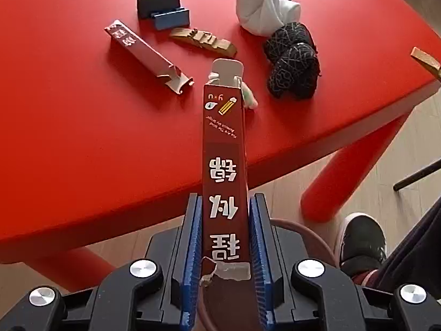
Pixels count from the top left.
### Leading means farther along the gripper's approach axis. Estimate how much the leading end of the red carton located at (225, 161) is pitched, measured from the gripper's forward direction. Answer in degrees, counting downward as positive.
-44

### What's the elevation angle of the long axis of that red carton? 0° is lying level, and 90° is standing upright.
4 deg

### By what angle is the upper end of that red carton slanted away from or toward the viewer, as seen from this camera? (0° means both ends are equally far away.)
Away by 27 deg

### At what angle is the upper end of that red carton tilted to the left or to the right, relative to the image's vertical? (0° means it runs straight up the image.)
Left by 1 deg

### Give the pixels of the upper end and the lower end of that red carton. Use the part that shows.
(223, 58) and (227, 264)

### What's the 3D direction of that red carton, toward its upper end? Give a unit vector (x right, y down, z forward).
x=-0.01, y=-0.92, z=0.40

